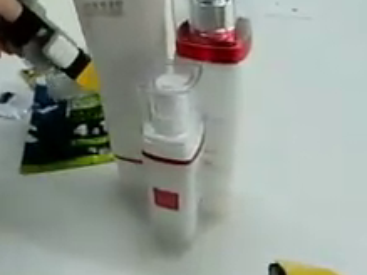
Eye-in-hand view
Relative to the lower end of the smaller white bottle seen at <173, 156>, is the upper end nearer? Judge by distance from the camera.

yes

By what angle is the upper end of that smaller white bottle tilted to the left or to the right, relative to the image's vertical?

to the left by 2°

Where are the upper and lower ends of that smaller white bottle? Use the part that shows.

<168, 66> and <173, 245>

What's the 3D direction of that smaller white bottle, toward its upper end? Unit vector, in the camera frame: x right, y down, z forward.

x=-0.02, y=-0.82, z=-0.57

